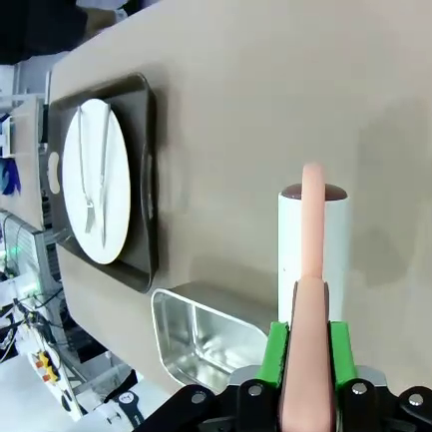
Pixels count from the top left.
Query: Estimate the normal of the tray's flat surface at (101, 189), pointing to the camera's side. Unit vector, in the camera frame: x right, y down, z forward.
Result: [-0.72, 0.18, -0.67]
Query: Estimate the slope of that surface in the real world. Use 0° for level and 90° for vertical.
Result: 1 deg.
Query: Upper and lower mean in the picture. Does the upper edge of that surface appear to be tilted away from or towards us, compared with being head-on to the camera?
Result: Towards us.
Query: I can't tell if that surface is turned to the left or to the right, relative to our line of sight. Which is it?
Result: To the left.
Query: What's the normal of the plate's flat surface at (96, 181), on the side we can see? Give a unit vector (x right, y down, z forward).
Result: [-0.72, 0.19, -0.67]
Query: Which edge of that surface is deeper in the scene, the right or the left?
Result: The left edge.
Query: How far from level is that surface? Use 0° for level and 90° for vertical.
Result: 2 deg.
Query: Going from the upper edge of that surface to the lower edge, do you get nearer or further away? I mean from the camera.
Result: Further away.
